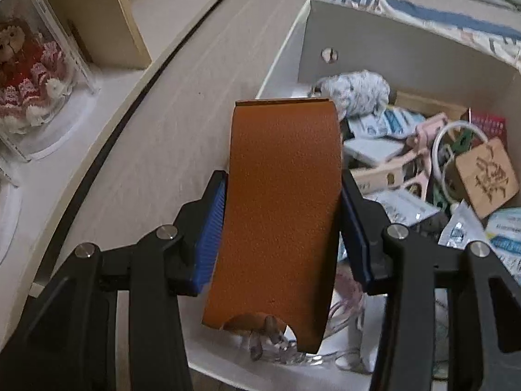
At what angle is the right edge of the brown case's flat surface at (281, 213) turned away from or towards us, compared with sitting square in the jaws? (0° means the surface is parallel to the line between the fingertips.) towards us by 4 deg
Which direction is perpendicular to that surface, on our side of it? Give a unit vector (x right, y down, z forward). x=-0.12, y=-0.05, z=-0.99
